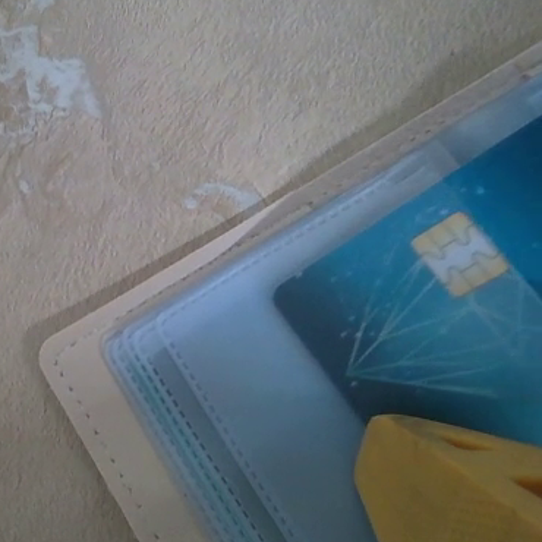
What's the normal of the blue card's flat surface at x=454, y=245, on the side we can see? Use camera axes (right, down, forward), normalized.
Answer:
[-0.03, -0.17, -0.98]
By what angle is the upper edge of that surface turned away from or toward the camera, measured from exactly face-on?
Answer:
13° away from the camera.
